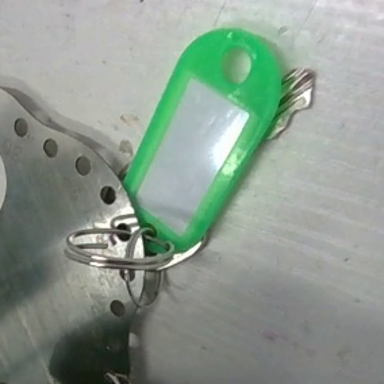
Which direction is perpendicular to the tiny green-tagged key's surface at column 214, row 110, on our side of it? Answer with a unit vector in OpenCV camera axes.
x=-0.37, y=0.13, z=-0.92
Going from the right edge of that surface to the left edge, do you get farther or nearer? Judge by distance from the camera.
Farther
